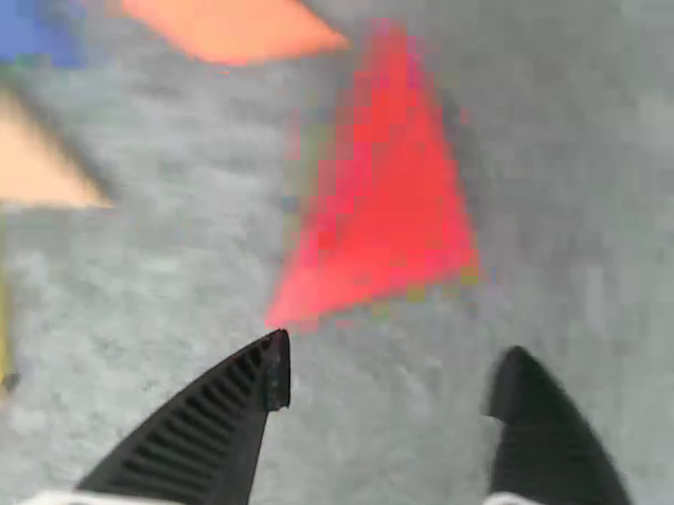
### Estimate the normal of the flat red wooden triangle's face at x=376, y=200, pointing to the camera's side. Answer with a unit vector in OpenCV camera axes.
x=-0.02, y=0.26, z=-0.97

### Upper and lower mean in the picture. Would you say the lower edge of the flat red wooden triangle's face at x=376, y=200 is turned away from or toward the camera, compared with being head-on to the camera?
Away from the camera

